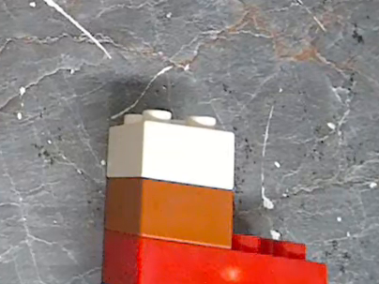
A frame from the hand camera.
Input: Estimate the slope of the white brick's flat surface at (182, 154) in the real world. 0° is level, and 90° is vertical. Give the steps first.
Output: Normal (right, down, forward): [0.47, -0.07, -0.88]
Up: [0.46, -0.07, -0.88]
Result: 0 degrees.
